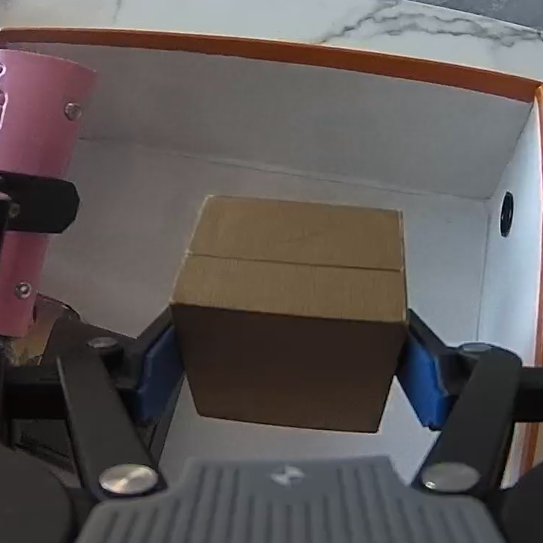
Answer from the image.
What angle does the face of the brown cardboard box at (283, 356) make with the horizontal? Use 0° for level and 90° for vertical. 65°.
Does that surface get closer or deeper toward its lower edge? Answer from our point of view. Deeper.
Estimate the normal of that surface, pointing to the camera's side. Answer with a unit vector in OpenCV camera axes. (-0.13, 0.70, -0.70)
